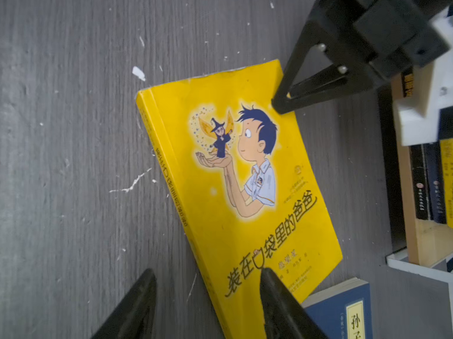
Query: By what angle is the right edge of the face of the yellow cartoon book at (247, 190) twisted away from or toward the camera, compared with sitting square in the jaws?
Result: 26 degrees away.
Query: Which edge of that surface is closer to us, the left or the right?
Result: Left.
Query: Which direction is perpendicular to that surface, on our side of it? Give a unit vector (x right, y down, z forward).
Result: x=0.51, y=-0.08, z=-0.85
